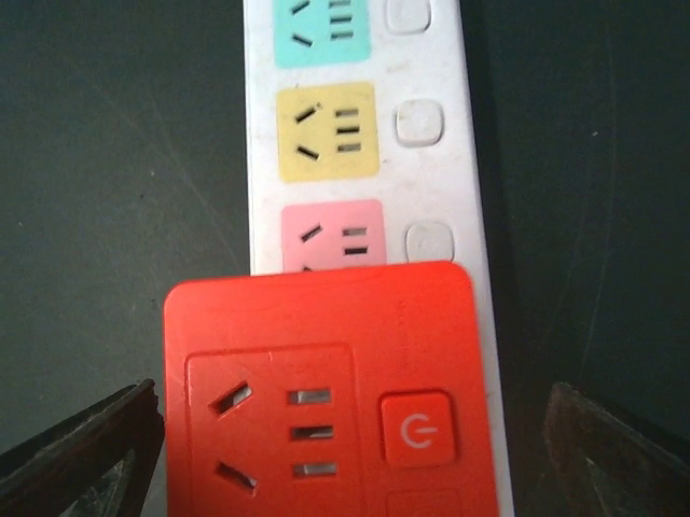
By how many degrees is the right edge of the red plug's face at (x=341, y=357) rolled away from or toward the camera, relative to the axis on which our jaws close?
toward by 2°
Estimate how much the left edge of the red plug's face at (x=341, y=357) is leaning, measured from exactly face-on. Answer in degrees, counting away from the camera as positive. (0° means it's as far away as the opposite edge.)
4
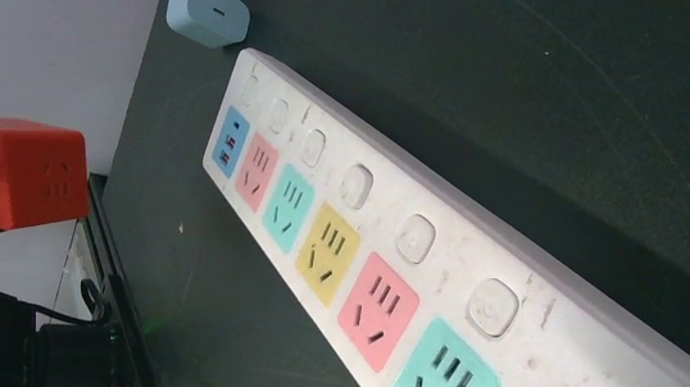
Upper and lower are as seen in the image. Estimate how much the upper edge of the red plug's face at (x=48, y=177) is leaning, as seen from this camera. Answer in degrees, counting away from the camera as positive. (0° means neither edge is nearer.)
-6
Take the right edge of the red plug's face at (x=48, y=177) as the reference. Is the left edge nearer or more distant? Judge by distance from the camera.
nearer
